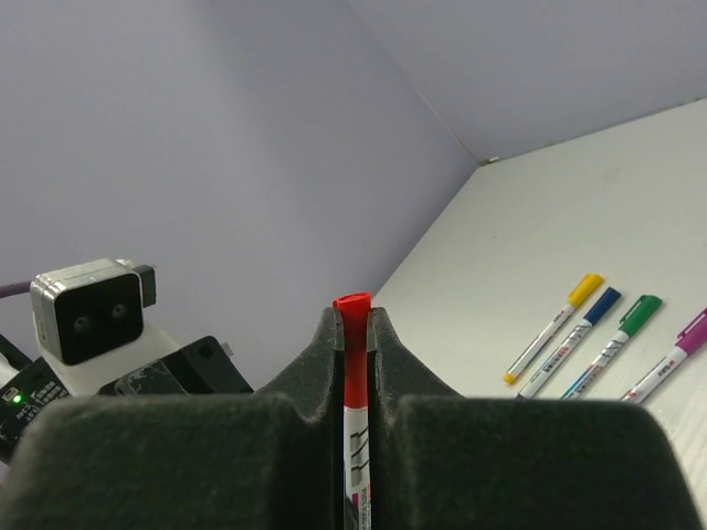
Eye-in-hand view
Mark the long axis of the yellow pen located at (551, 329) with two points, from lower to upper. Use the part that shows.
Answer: (505, 382) and (598, 274)
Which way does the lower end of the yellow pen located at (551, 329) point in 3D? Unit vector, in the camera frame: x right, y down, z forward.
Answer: [-0.67, 0.74, -0.05]
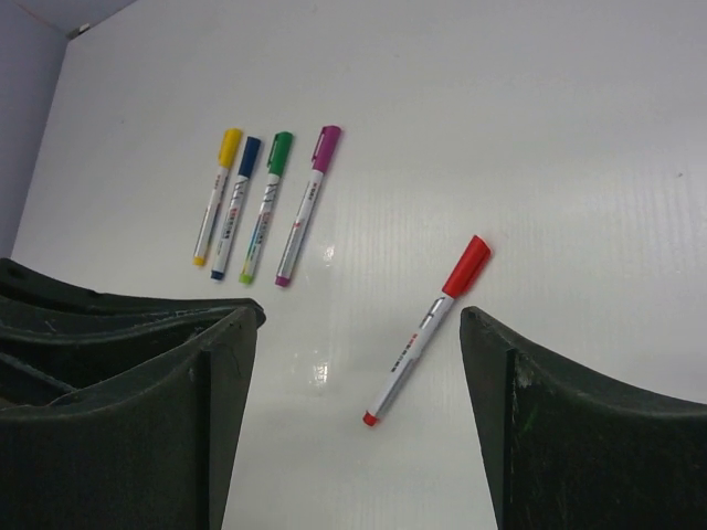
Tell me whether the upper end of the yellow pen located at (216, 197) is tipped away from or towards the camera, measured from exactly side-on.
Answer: Away from the camera.
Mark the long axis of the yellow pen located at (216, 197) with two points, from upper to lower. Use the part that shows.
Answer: (235, 128) and (197, 265)
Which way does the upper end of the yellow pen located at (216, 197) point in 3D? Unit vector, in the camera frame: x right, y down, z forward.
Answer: [0.22, -0.97, 0.14]
